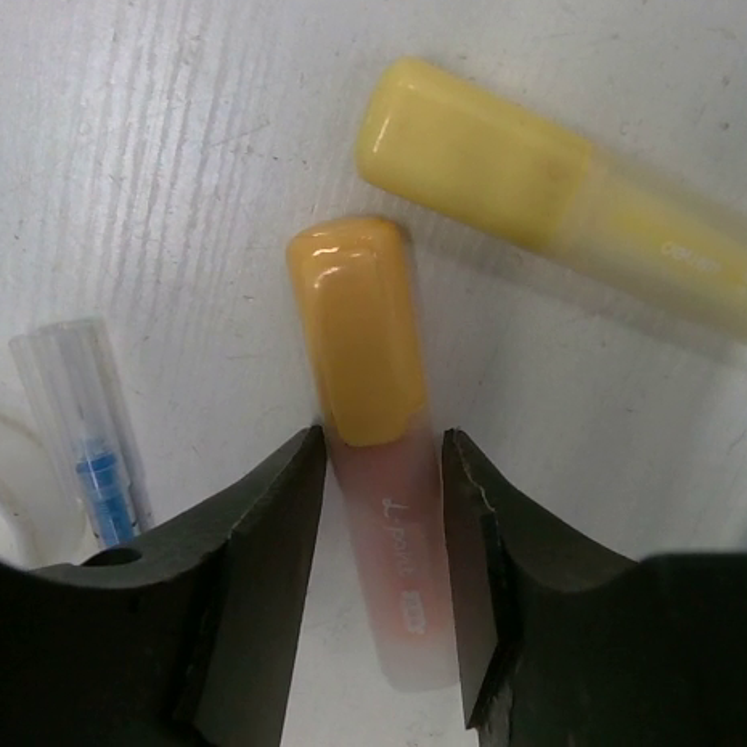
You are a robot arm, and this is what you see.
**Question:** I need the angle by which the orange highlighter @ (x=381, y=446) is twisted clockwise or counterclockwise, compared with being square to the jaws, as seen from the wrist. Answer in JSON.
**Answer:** {"direction": "CCW", "degrees": 9}

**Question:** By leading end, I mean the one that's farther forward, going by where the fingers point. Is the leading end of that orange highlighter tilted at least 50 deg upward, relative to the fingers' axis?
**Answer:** Yep

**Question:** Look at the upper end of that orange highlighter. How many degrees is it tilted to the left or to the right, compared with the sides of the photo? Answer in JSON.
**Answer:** {"direction": "left", "degrees": 10}

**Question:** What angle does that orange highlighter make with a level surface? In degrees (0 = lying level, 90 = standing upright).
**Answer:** 6 deg

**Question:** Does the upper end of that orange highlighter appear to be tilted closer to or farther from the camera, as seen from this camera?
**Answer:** Closer

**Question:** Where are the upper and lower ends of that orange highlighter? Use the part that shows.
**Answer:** (x=340, y=219) and (x=426, y=690)

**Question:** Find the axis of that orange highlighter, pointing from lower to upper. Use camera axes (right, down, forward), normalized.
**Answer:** (-0.16, -0.89, -0.42)

